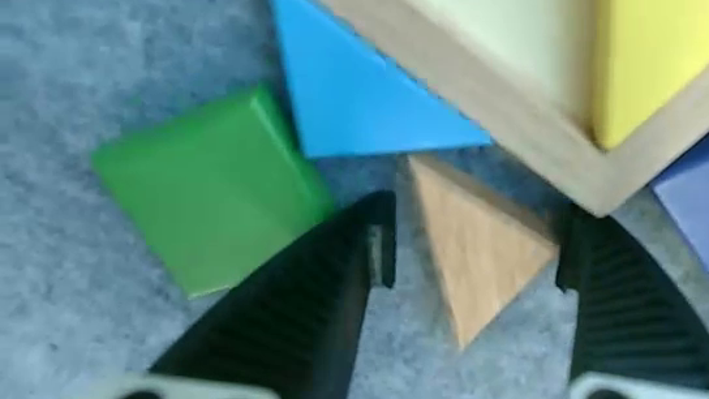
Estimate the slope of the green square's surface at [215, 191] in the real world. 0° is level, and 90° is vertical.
1 degree.

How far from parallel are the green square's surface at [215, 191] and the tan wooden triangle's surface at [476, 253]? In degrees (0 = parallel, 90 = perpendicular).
6 degrees.

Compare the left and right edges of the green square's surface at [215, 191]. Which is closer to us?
Right.

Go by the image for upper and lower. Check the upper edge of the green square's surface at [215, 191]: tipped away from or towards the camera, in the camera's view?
Towards.

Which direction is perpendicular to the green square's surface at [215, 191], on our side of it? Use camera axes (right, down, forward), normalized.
(-0.12, 0.58, -0.81)

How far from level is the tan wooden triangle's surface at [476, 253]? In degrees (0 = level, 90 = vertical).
7 degrees.

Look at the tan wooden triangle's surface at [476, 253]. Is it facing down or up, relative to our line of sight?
Down.

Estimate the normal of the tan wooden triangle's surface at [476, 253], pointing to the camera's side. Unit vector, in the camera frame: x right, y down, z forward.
(-0.11, 0.49, -0.86)

